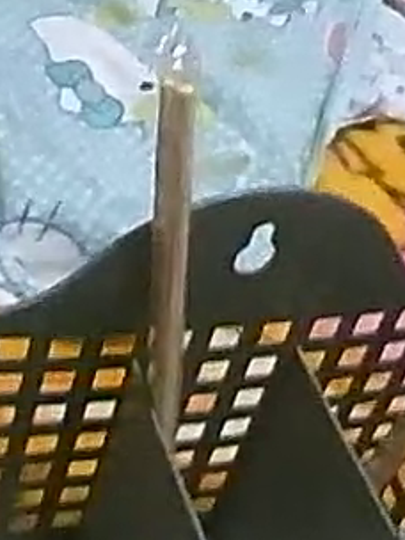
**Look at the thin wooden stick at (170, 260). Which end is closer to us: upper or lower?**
Upper

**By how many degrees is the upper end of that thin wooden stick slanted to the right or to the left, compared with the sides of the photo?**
Right by 2°

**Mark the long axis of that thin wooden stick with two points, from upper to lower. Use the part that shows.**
(175, 63) and (165, 455)

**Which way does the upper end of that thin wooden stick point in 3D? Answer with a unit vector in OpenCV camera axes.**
[0.04, -0.83, -0.56]

